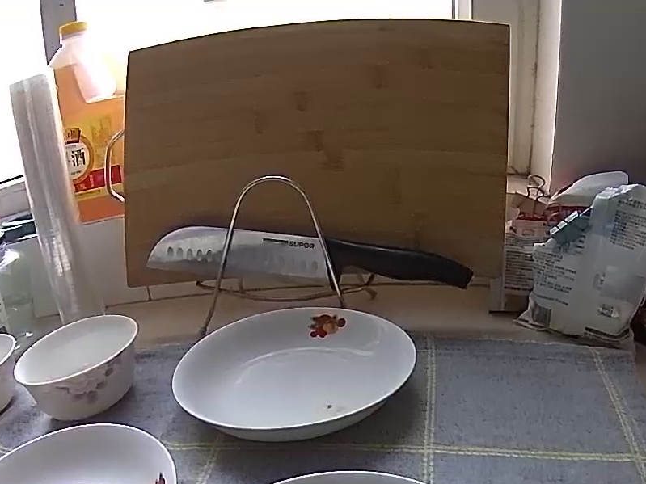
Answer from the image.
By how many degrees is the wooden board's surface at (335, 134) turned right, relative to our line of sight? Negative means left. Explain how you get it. Normal (right, down, forward): (-0.15, 0.01, -0.99)
Result: -8
